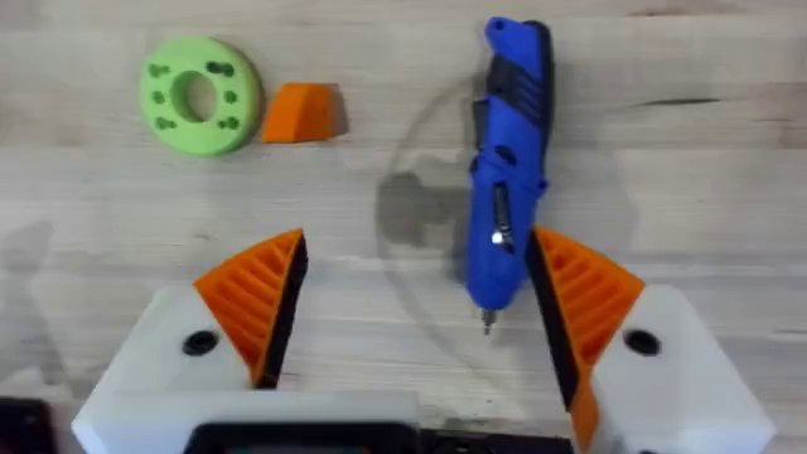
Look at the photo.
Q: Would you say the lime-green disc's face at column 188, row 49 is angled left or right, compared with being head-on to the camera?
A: left
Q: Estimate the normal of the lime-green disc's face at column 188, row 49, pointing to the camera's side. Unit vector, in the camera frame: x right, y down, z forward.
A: x=-0.11, y=0.22, z=-0.97
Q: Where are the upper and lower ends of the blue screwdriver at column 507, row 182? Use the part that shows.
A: column 526, row 18 and column 489, row 335
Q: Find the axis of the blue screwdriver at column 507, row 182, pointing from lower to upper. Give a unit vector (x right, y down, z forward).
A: x=0.08, y=-0.98, z=-0.17
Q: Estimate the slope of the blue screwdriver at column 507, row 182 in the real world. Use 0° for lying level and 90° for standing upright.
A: 4°
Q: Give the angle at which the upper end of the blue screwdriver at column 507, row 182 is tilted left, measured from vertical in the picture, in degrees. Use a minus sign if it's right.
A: -7
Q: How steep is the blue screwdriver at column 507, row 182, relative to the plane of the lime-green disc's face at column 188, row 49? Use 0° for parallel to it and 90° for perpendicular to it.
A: 4°
